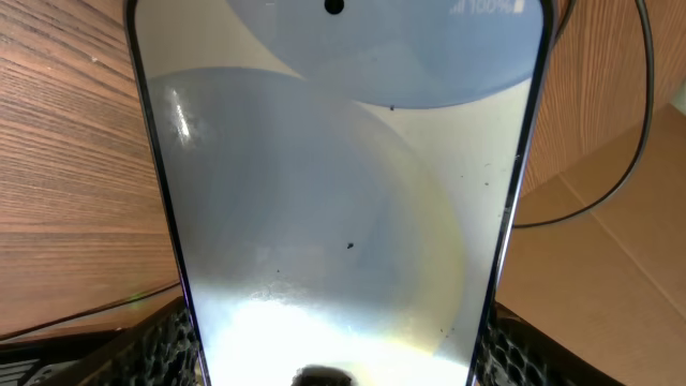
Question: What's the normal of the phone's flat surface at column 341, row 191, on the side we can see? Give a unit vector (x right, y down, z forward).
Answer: (-0.08, 0.37, -0.93)

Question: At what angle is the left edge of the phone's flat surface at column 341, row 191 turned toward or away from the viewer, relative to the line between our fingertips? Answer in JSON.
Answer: {"direction": "away", "degrees": 4}

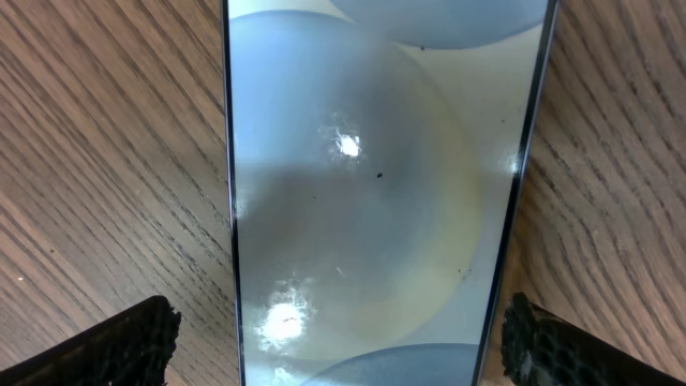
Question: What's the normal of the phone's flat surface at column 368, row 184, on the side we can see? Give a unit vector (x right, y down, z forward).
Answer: (-0.13, 0.27, -0.95)

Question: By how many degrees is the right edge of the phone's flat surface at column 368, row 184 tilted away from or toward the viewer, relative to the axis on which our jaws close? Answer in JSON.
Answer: {"direction": "toward", "degrees": 7}

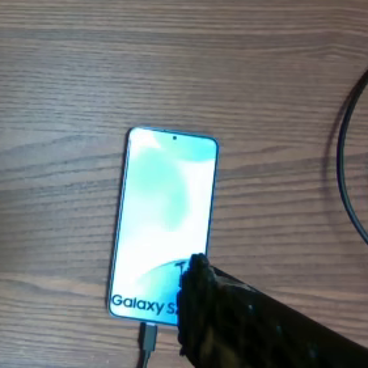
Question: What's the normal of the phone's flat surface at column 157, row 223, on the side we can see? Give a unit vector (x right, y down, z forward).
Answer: (0.40, 0.04, -0.91)

